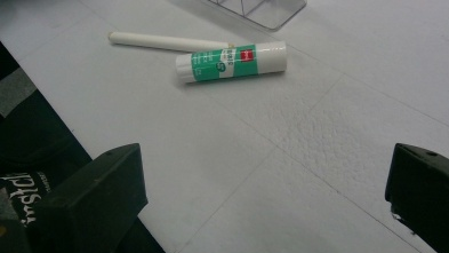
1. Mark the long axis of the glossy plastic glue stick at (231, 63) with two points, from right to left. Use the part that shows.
(285, 55) and (177, 70)
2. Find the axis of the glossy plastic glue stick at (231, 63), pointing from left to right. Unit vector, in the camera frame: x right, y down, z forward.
x=0.98, y=-0.11, z=-0.16
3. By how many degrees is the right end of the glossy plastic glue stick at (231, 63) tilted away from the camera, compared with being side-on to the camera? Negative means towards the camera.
-6
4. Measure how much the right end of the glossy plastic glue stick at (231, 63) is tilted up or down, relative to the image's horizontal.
8 degrees up
